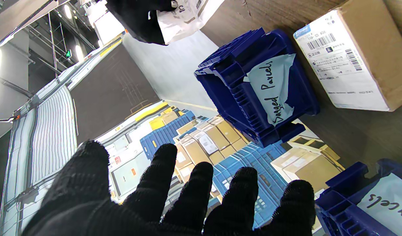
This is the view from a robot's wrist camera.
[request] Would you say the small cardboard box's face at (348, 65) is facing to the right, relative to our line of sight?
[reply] no
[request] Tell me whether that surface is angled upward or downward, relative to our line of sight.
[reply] down
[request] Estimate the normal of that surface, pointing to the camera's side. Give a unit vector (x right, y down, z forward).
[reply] (-0.83, 0.55, -0.06)
